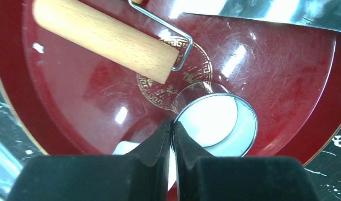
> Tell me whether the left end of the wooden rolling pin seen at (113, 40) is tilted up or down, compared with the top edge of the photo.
up
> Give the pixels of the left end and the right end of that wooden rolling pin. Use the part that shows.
(33, 3) and (172, 67)
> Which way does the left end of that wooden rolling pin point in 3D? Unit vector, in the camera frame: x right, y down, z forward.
[-0.91, -0.40, -0.10]
